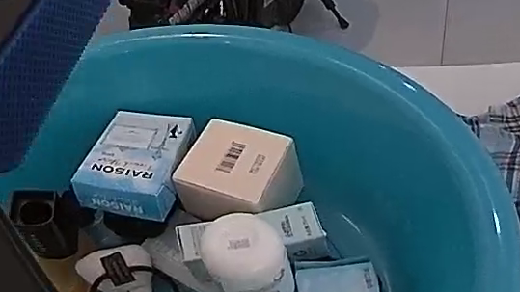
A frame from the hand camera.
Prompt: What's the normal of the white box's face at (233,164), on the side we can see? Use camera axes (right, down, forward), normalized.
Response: (-0.13, -0.63, -0.77)

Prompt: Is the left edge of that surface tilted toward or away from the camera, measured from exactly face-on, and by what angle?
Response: Away from the camera by 11 degrees.

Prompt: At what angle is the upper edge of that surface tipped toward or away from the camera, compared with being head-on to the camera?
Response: Away from the camera by 38 degrees.

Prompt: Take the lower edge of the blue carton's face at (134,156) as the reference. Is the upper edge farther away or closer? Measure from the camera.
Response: Farther away.

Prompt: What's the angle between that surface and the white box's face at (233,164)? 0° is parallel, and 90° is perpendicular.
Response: 13 degrees.

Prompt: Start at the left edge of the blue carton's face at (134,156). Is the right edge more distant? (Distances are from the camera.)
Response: Nope.

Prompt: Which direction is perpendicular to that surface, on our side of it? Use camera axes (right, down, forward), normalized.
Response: (-0.10, -0.78, -0.61)

